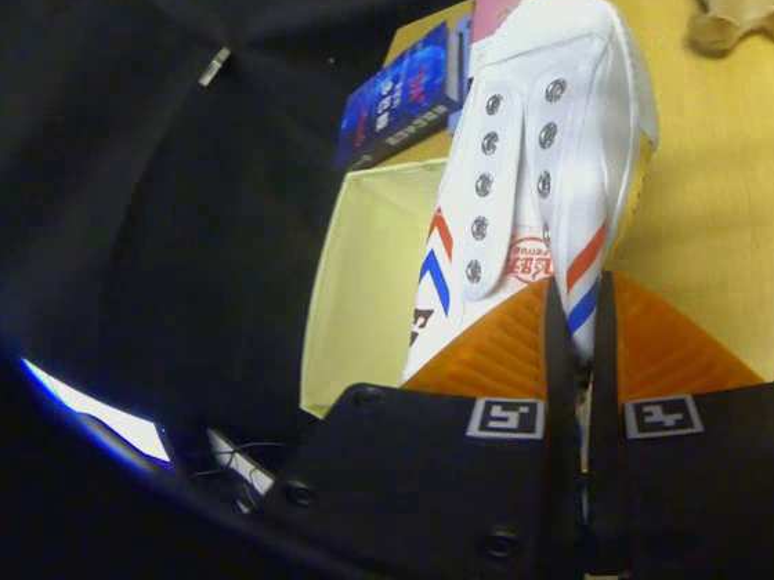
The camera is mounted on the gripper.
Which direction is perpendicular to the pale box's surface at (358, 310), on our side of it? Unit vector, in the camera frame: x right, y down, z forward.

[0.63, 0.04, -0.77]

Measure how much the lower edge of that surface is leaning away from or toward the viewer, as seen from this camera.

6° away from the viewer

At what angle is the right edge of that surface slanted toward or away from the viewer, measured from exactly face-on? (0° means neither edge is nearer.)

36° away from the viewer

